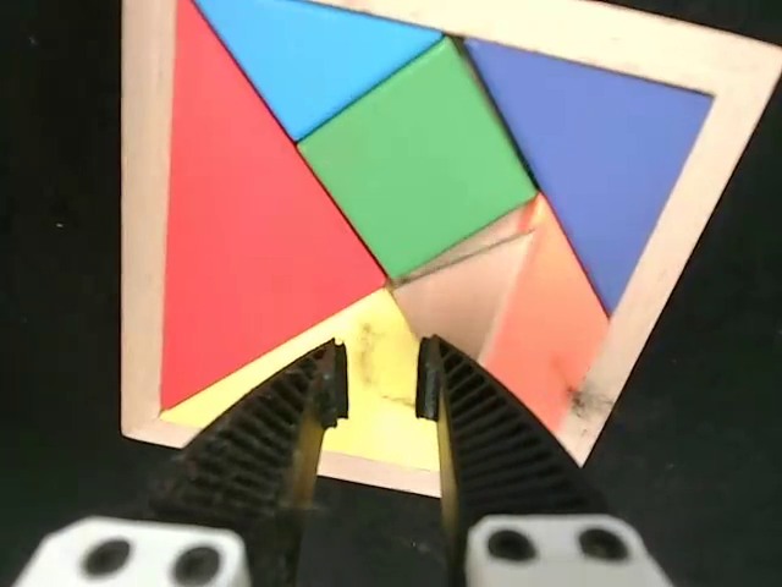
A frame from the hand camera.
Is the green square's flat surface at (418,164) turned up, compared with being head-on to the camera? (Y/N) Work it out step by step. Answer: Normal (right, down, forward): x=0.00, y=0.41, z=-0.91
Result: N
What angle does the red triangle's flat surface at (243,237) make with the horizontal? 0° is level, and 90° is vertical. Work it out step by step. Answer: Normal (right, down, forward): x=0.00, y=0.41, z=-0.91
Up: x=0.01, y=0.42, z=-0.91
Result: 1 deg.
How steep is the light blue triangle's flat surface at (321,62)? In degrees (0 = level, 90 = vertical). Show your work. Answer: Normal (right, down, forward): x=0.01, y=0.40, z=-0.92
Up: x=0.01, y=0.42, z=-0.91
Result: 1 deg.
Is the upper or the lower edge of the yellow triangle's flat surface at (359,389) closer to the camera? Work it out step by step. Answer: Normal (right, down, forward): x=0.03, y=0.43, z=-0.90
Result: Upper.
